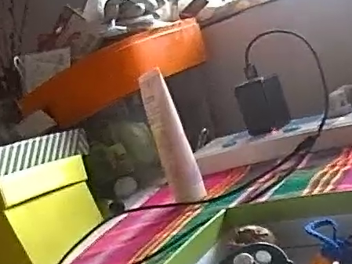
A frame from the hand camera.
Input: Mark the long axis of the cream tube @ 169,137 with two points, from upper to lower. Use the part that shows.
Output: 147,71 and 193,203
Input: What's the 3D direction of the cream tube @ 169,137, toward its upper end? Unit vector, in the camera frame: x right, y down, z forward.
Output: [-0.35, -0.94, -0.05]
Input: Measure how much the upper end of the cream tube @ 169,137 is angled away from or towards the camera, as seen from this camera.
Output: towards the camera by 3°
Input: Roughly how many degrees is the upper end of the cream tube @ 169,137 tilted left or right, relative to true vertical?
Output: right by 3°
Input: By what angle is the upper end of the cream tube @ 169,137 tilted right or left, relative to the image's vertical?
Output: left by 19°
